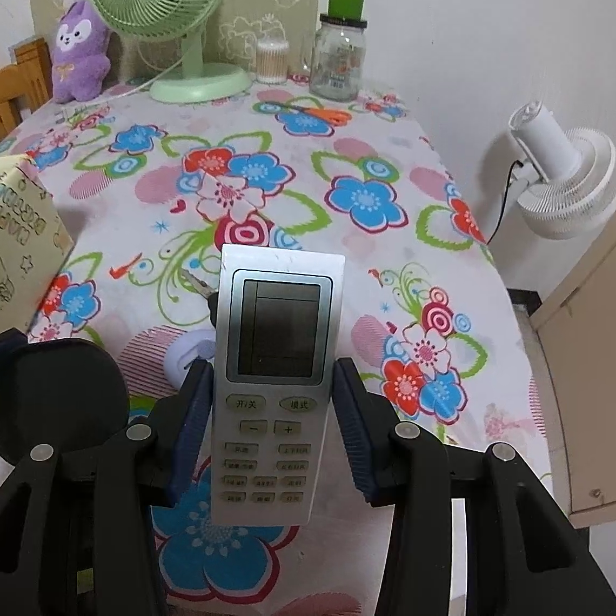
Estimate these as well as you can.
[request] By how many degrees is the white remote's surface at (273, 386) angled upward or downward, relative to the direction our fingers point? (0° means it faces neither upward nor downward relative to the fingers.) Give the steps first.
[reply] Normal (right, down, forward): (0.19, 0.15, -0.97)
Fingers: (-0.10, -0.33, 0.94)
Result: upward by 10 deg
